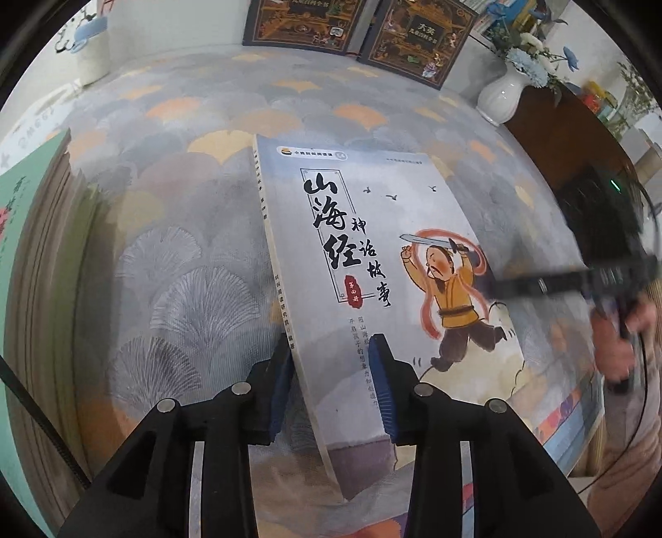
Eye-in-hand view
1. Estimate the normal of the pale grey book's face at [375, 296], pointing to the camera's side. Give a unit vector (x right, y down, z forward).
[0.27, -0.43, -0.86]
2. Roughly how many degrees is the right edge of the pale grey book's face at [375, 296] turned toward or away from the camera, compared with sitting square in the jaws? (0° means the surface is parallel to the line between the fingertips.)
14 degrees away
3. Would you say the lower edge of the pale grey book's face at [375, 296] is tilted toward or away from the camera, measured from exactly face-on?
toward
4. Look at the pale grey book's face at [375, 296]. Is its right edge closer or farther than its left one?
farther
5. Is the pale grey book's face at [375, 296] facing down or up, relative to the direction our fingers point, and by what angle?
40 degrees up
